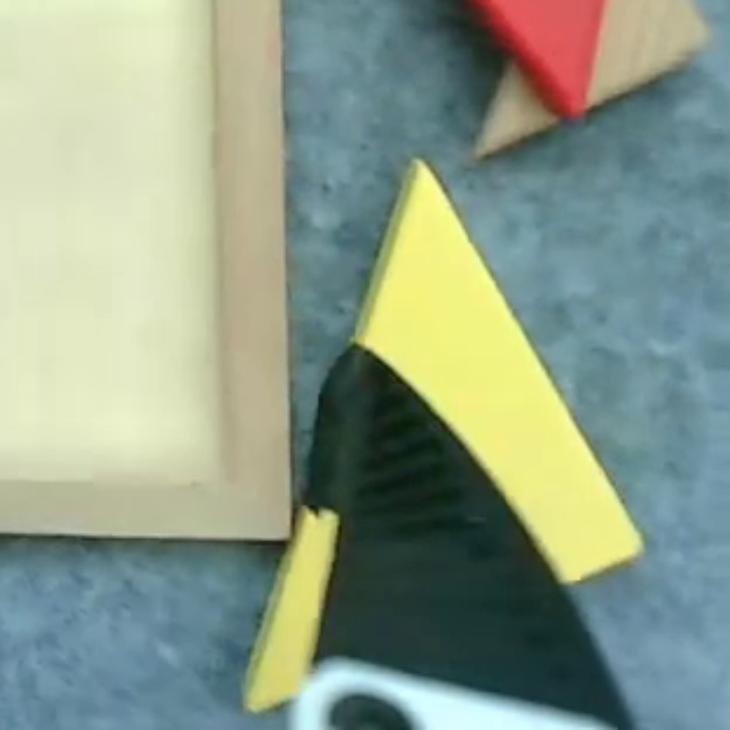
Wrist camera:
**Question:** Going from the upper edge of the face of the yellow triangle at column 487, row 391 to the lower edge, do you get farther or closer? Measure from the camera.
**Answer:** Farther

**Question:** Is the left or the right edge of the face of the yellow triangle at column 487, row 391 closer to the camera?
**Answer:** The left edge

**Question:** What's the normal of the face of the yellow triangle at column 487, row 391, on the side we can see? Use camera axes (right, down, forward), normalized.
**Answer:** [0.16, 0.26, -0.95]

